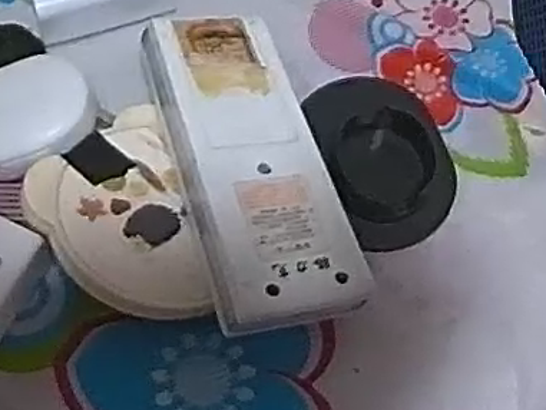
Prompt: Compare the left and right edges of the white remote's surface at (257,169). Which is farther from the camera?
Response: the right edge

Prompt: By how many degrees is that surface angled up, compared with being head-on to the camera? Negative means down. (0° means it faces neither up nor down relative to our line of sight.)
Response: 34

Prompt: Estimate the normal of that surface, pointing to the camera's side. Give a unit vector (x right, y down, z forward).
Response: x=0.31, y=-0.50, z=-0.81

